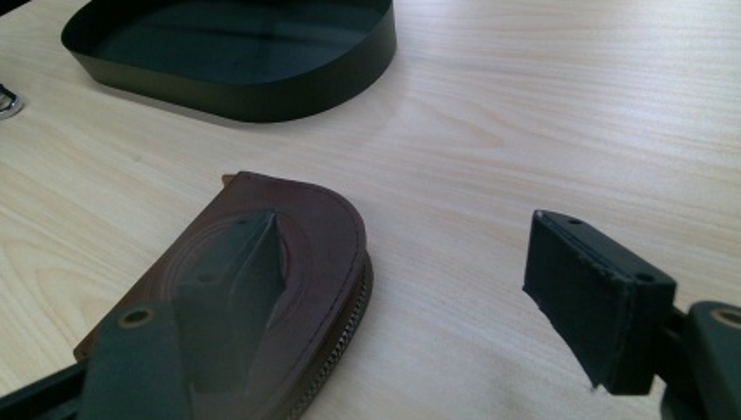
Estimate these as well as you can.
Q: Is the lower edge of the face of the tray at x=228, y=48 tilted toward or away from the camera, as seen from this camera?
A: Toward.
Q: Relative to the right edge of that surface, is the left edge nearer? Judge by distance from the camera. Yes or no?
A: No.
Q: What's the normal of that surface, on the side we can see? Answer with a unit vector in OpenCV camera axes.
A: x=-0.18, y=-0.57, z=-0.80
